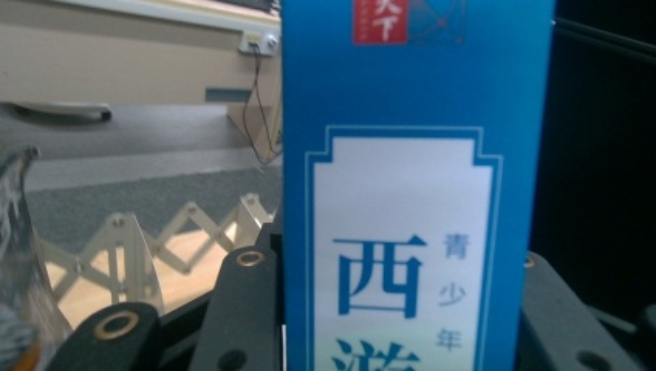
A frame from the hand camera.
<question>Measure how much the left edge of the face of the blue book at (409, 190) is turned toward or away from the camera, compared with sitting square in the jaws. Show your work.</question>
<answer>Normal (right, down, forward): x=-0.11, y=0.21, z=-0.97
Line between the fingertips: x=1.00, y=0.00, z=0.00
Result: away from the camera by 6°</answer>
